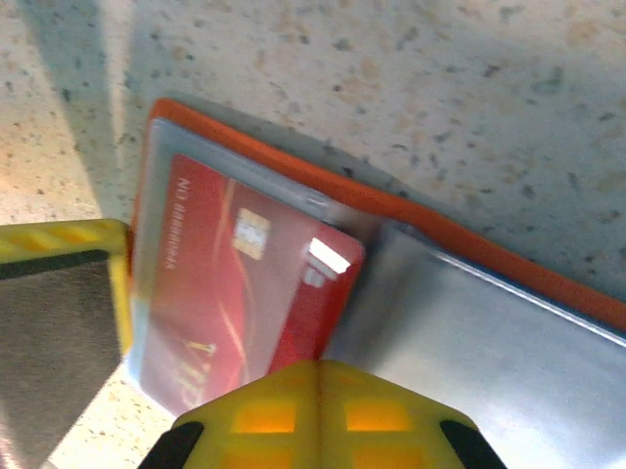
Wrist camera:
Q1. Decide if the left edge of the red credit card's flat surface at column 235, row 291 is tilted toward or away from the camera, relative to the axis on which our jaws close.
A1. away from the camera

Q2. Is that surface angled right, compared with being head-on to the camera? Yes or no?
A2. no

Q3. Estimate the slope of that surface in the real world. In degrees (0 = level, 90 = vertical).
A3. 2°

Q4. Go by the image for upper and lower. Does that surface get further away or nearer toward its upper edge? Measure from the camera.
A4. nearer

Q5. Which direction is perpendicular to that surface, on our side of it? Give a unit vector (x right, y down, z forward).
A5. x=-0.43, y=0.25, z=-0.86

